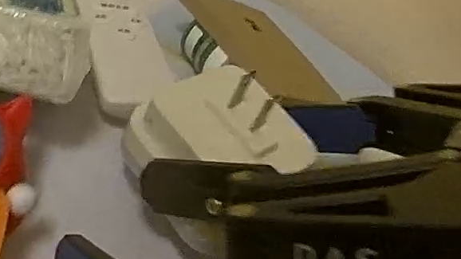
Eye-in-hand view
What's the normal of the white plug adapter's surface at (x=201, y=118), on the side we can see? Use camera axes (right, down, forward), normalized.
[0.31, -0.64, -0.71]
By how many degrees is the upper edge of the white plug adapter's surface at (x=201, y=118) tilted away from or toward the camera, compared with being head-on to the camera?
away by 42°
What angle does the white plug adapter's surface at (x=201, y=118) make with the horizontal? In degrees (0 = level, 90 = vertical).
8°
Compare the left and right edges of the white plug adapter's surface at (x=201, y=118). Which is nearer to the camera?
left
